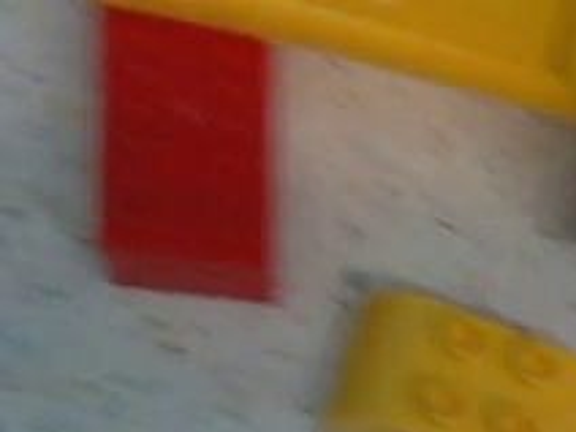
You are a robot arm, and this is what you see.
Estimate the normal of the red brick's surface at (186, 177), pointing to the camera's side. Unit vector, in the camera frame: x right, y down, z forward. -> (0.11, -0.42, -0.90)
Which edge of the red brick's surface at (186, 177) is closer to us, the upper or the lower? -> The lower edge.
